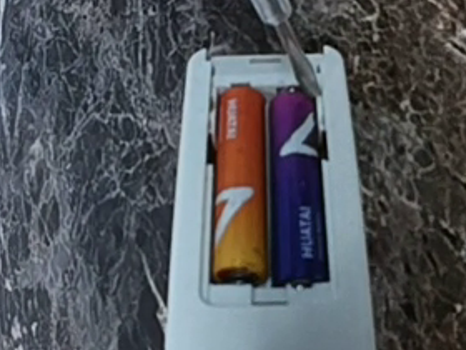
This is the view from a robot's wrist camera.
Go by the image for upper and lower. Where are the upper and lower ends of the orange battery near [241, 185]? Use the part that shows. [243, 87] and [240, 284]
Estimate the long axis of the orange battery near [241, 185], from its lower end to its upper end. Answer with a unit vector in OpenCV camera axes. (0.02, -0.84, 0.54)
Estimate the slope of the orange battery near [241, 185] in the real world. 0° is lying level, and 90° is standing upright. 26°
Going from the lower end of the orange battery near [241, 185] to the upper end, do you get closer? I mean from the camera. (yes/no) no
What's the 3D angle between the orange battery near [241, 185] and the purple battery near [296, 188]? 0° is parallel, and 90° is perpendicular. 1°
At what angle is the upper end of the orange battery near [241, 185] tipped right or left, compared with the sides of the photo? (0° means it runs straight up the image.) 1° right
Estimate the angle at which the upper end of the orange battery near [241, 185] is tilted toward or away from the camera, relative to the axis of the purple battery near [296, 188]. 1° away
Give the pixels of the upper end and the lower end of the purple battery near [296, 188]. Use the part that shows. [289, 90] and [302, 286]
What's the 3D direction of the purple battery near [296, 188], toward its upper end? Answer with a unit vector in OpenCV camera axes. (0.00, -0.84, 0.54)
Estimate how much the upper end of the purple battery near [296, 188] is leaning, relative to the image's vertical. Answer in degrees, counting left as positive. 4
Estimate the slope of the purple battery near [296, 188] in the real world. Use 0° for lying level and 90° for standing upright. 25°
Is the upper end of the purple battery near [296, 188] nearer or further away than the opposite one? further away
